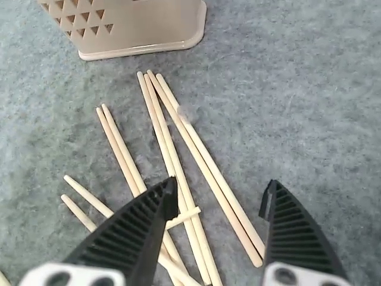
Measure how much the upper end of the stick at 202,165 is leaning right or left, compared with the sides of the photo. 30 degrees left.
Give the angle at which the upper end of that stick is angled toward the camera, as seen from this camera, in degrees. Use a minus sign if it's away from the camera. -31
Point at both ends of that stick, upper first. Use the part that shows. 148,71 and 260,266
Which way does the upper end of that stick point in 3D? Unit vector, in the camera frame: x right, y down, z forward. (-0.42, -0.74, 0.53)
